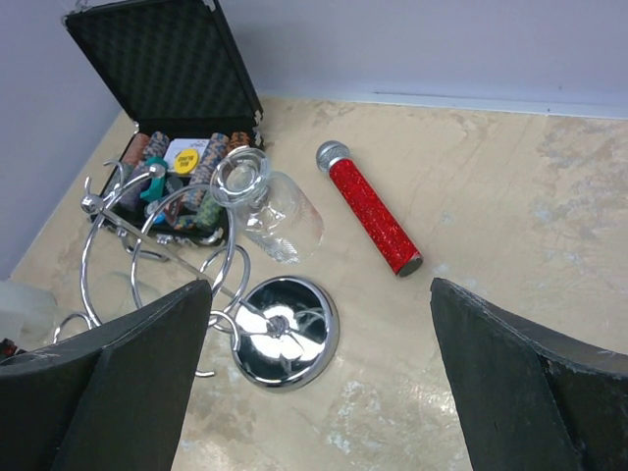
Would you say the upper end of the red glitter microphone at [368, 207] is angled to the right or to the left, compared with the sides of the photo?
To the left.
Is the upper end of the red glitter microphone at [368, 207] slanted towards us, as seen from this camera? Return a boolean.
False
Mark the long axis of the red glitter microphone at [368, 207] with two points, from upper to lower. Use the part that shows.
[323, 143] and [413, 272]
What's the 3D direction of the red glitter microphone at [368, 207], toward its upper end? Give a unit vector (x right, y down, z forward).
[-0.42, -0.74, 0.52]
